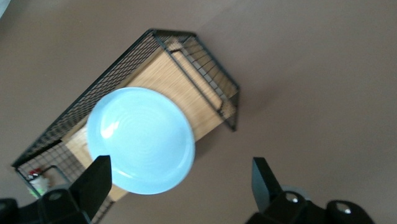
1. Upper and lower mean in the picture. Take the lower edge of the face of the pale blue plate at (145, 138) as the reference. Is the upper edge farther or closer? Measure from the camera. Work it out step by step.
Normal (right, down, forward): x=-0.19, y=0.33, z=-0.92
Result: Closer
